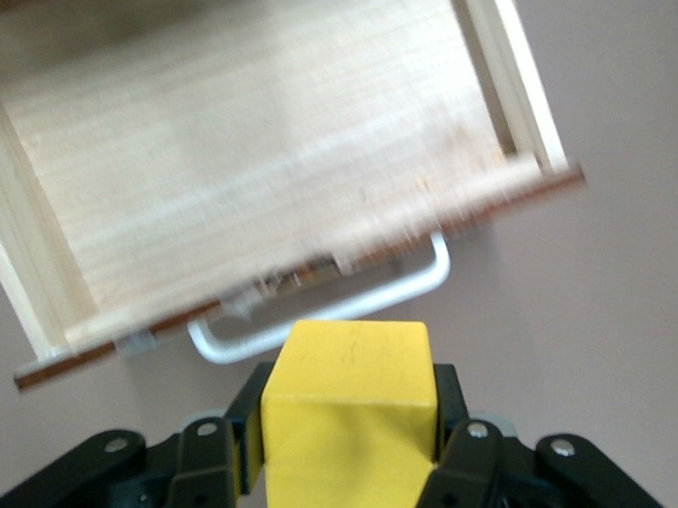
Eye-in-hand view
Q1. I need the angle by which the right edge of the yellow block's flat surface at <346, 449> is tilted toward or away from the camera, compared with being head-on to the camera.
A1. Toward by 4 deg

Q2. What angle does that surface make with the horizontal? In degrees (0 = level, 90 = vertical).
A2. 11 deg

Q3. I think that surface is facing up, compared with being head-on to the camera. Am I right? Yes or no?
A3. No

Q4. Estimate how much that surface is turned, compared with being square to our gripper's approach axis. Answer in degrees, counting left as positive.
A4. 0

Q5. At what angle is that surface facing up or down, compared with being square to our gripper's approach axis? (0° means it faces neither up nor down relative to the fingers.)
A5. Down by 6 deg

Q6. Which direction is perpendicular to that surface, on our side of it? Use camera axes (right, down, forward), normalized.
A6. (-0.09, 0.29, -0.95)

